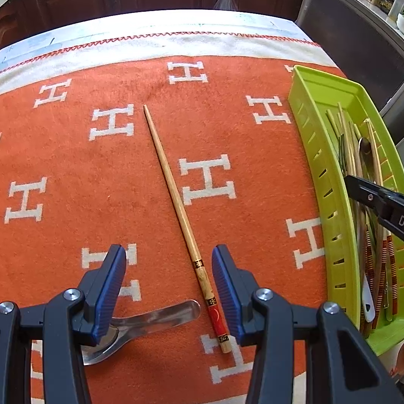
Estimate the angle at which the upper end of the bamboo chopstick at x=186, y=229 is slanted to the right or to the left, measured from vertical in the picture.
19 degrees left
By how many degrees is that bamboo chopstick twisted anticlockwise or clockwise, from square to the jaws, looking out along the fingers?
22 degrees anticlockwise
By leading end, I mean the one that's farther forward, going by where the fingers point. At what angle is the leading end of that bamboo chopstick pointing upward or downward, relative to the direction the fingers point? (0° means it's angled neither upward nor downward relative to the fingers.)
49 degrees up
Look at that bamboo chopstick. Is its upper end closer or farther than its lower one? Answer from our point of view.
farther
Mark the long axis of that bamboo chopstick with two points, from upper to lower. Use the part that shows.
x=144, y=104 and x=227, y=352
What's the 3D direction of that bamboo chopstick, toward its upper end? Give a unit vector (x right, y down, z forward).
[-0.34, -0.89, 0.31]
